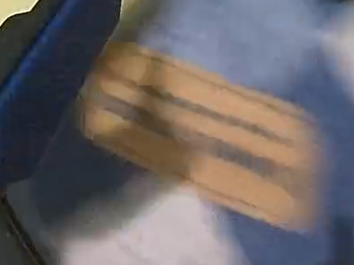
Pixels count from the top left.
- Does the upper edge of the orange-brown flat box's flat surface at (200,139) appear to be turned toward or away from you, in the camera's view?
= Away.
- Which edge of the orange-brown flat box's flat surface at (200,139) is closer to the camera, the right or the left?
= Right.
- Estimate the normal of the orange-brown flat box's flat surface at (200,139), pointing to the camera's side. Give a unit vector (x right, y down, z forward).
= (-0.38, -0.26, -0.89)
